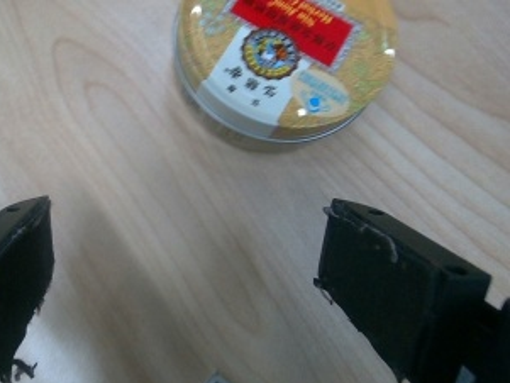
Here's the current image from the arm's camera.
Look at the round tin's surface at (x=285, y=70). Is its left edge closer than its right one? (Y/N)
Y

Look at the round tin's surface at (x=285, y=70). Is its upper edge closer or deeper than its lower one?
Deeper

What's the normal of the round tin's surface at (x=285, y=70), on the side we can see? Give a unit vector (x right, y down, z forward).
[0.28, -0.22, -0.93]

